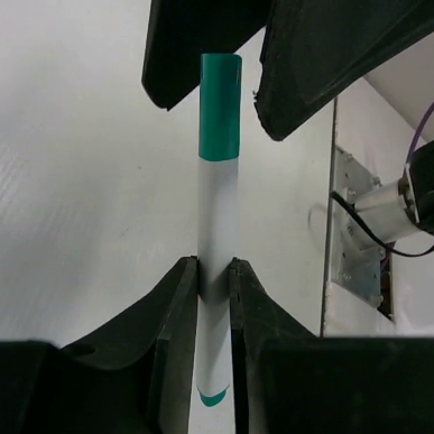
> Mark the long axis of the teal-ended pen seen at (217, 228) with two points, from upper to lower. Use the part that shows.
(222, 54) and (211, 406)
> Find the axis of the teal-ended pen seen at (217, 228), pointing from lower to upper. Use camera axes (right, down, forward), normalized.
x=0.03, y=-0.93, z=-0.38
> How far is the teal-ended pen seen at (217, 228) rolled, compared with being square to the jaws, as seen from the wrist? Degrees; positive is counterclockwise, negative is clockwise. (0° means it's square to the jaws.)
-3
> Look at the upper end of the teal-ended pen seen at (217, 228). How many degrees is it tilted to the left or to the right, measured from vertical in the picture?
2 deg to the right
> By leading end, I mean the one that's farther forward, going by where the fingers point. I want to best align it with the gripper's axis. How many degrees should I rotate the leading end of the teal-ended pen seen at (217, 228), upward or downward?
turn it 62 deg downward
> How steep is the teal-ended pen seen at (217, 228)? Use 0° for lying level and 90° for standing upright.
37 deg
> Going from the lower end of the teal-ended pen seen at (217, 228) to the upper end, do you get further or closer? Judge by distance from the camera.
closer
